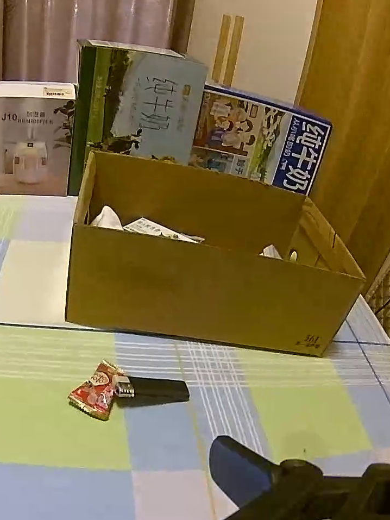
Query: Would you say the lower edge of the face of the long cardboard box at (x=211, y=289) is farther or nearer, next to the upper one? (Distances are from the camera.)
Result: Farther.
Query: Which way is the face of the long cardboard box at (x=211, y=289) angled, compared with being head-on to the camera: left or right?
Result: Right.
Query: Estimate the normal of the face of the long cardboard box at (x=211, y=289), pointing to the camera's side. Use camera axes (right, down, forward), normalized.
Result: (0.12, 0.58, -0.81)
